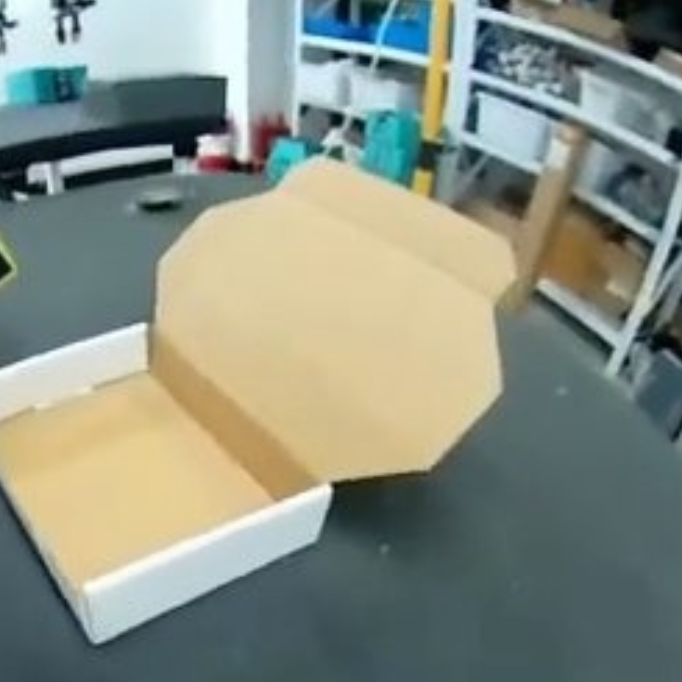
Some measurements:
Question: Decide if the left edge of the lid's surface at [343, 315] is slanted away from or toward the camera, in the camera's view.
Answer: away

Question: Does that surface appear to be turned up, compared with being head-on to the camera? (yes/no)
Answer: yes

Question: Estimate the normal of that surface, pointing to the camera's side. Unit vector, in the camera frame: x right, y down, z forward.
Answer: (-0.33, -0.50, -0.80)

